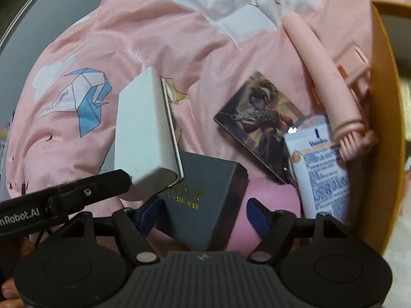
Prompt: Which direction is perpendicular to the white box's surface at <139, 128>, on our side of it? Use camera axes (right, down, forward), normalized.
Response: [-0.46, -0.40, -0.79]

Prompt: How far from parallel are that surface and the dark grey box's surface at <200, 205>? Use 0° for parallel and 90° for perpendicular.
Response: 2°

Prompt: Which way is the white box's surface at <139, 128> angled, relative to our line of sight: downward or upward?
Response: Up

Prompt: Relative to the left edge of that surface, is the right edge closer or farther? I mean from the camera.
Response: Closer

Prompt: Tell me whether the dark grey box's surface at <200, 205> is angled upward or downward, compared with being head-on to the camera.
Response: Up

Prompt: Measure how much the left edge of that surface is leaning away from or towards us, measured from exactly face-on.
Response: 28° away

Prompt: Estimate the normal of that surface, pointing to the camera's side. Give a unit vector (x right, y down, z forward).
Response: [-0.44, -0.38, -0.81]

